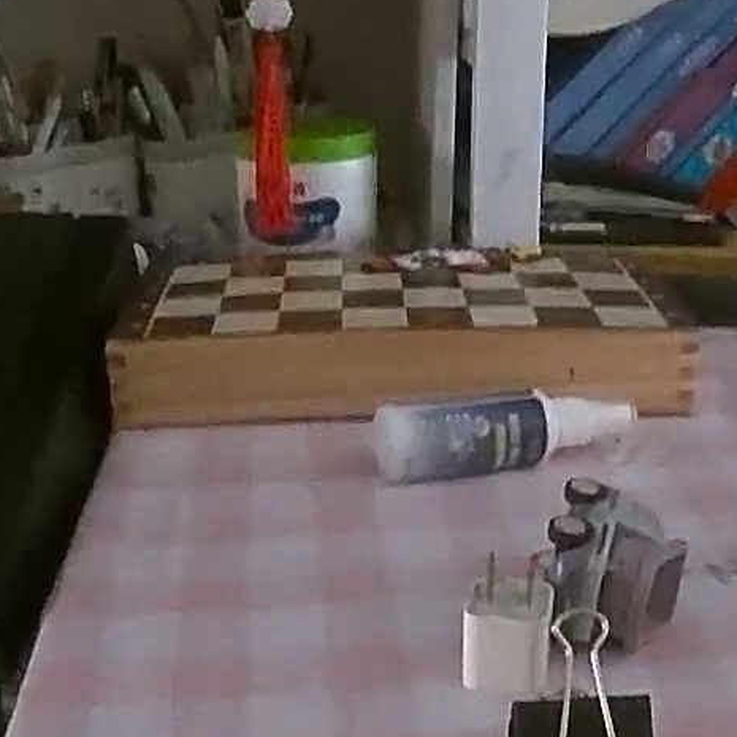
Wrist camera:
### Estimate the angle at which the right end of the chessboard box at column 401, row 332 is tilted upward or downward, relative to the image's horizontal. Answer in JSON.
{"direction": "up", "degrees": 3}

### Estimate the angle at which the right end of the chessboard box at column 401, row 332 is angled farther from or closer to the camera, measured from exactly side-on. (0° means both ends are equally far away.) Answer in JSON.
{"direction": "farther", "degrees": 2}

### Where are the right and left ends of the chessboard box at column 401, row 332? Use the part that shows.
column 696, row 323 and column 106, row 354

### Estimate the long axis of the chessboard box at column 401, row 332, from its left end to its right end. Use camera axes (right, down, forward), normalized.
[1.00, -0.05, 0.01]

